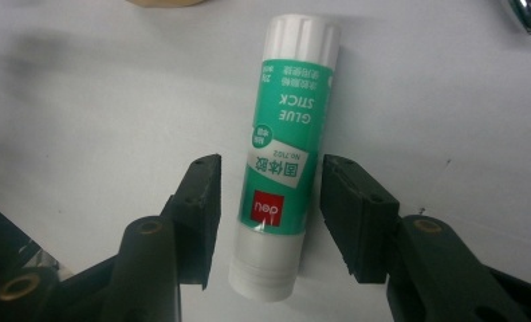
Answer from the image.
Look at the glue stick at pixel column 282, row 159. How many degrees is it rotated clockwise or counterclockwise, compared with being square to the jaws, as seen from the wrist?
7 deg clockwise
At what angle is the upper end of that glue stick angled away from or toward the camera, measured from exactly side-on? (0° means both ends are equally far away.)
9 deg toward
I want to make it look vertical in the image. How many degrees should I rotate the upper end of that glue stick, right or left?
Turn it 9 deg left
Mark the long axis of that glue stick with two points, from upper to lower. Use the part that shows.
column 304, row 15 and column 260, row 300
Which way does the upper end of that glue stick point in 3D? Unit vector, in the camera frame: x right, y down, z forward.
x=0.14, y=-0.98, z=-0.14
